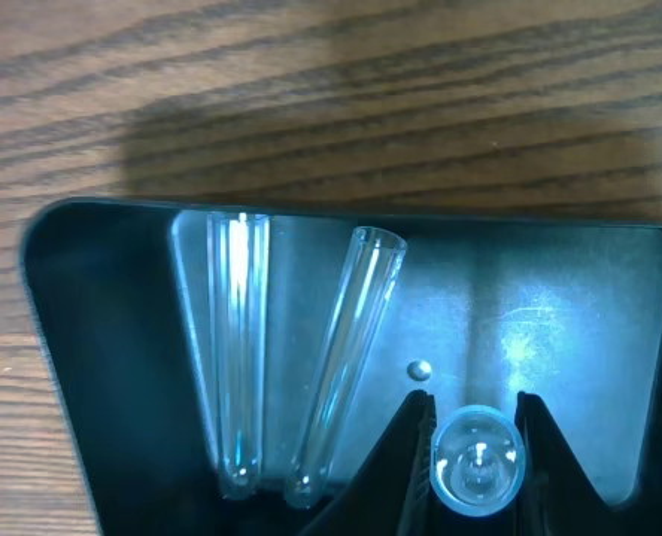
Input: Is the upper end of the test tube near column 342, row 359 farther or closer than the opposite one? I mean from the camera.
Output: Closer
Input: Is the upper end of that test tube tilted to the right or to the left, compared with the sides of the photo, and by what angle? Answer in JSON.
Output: {"direction": "right", "degrees": 16}
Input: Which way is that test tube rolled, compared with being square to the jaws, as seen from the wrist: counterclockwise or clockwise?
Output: CW
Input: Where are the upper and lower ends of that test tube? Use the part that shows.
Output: column 380, row 229 and column 299, row 508
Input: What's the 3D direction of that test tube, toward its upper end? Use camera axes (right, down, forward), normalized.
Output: x=0.23, y=-0.89, z=-0.39
